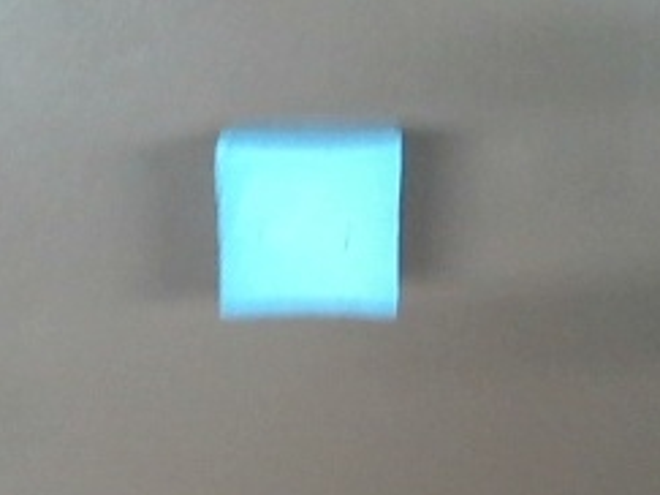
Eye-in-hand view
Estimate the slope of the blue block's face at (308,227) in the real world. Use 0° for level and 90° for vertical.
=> 3 degrees.
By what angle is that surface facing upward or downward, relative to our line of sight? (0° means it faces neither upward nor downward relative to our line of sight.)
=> 8 degrees down.
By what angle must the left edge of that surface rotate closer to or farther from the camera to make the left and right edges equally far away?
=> Turn it 2 degrees farther from the camera.
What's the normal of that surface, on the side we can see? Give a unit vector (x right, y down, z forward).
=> [0.05, 0.16, -0.99]
